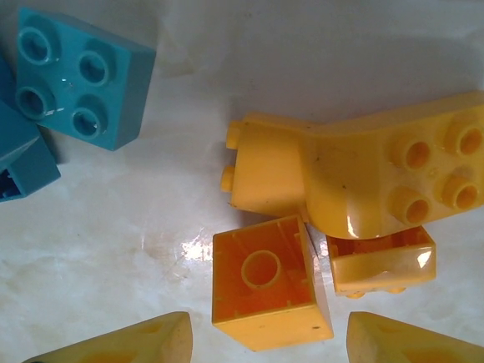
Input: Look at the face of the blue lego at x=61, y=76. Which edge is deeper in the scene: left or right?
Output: Left.
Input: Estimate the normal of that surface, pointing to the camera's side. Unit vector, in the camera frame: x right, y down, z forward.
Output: (-0.07, 0.36, -0.93)
